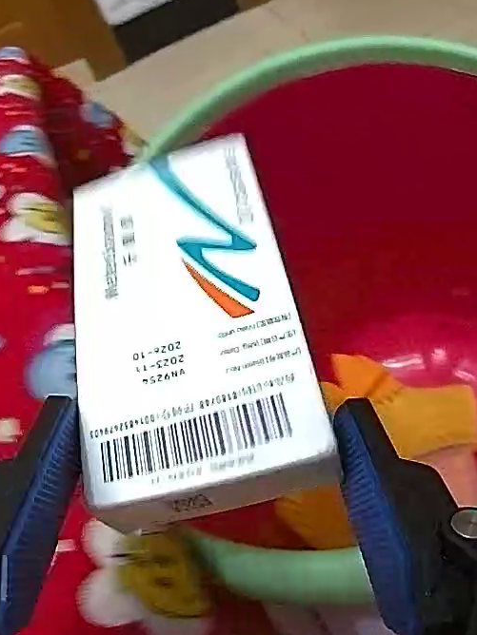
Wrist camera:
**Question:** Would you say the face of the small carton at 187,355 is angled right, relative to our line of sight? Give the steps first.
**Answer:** Normal (right, down, forward): [-0.21, -0.48, -0.85]
Result: No.

